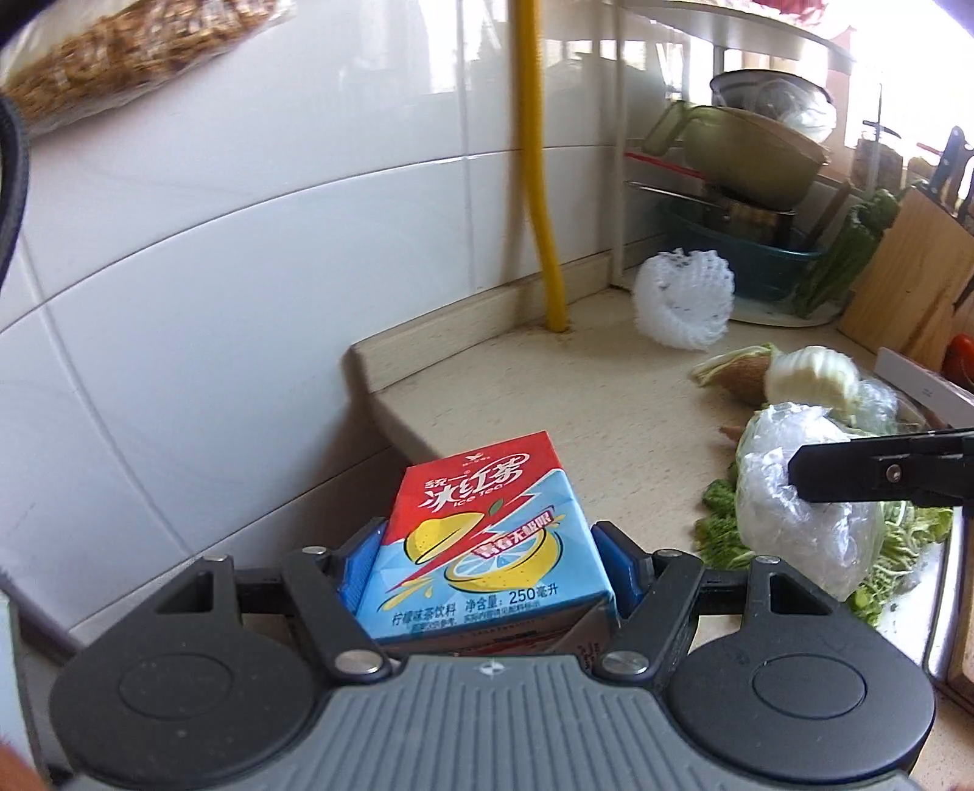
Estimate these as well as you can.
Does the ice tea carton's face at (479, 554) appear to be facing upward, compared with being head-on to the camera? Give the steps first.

Normal (right, down, forward): (-0.18, -0.93, -0.33)
Result: yes

